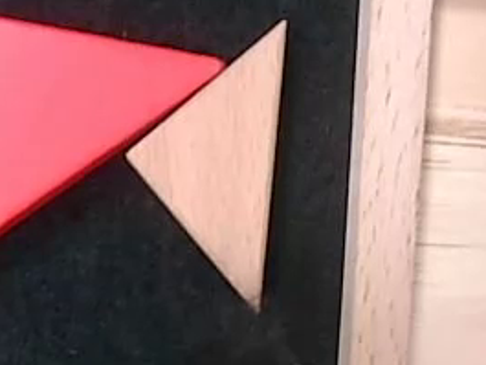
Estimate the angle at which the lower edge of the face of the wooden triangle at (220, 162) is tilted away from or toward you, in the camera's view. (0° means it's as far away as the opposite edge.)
toward by 4 degrees
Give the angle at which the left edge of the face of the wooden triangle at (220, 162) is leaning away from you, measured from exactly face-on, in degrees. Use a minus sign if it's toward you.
-4
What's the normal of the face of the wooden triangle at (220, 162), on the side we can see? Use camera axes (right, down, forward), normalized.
(0.10, -0.04, -0.99)
